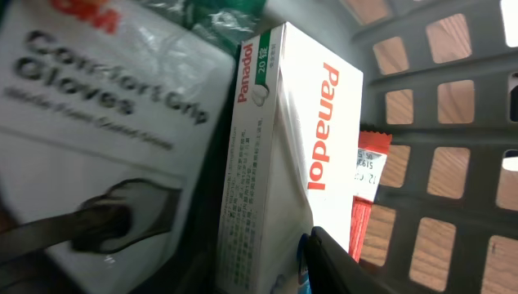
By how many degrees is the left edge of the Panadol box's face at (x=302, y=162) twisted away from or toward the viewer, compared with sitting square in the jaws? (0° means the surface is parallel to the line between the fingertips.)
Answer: 39° toward
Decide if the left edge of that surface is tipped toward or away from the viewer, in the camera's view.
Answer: Toward
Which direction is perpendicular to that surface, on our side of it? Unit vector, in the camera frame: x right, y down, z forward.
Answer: (0.63, 0.01, -0.77)
